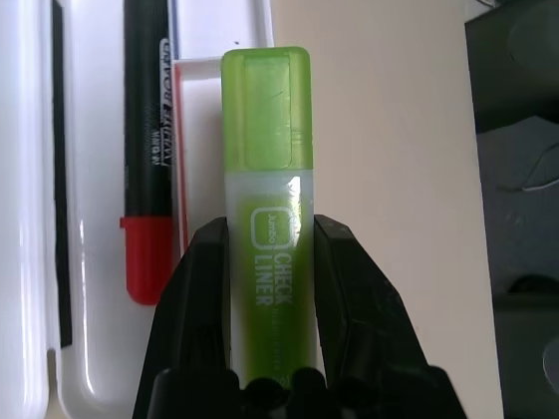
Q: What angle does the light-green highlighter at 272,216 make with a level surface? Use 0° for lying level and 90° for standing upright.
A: 10 degrees
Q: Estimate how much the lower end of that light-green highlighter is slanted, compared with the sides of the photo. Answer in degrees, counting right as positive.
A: 1
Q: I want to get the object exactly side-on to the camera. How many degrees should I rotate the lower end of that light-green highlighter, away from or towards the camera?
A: turn it towards the camera by 6 degrees
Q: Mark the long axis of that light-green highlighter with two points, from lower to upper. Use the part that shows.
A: 273,386 and 270,47
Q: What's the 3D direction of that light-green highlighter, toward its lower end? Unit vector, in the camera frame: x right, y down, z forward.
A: [0.01, 1.00, 0.06]
